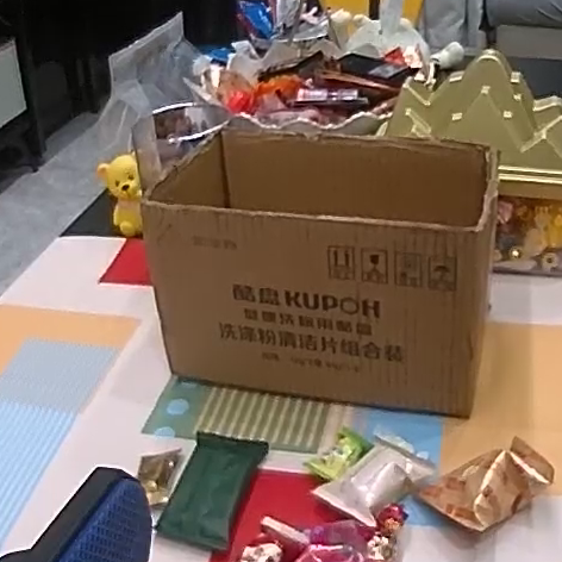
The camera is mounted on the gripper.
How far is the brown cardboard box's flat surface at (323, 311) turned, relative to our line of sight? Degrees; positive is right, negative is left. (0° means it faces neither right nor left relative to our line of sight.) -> -20
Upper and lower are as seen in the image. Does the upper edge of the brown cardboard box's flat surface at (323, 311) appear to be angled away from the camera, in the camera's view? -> nope
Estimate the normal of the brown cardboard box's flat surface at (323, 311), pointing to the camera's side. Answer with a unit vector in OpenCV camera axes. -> [-0.33, 0.53, -0.78]
